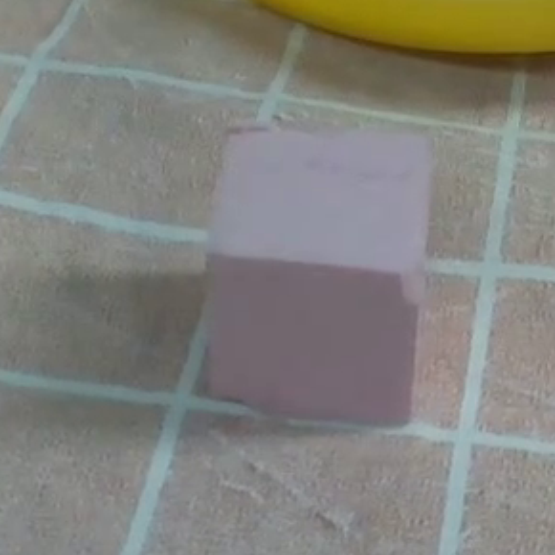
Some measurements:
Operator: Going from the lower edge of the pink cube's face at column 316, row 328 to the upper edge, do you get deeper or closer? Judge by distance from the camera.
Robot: closer
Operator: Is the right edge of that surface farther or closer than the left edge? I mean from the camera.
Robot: closer
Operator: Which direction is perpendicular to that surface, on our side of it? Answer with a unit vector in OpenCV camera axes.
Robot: [-0.17, 0.66, -0.73]
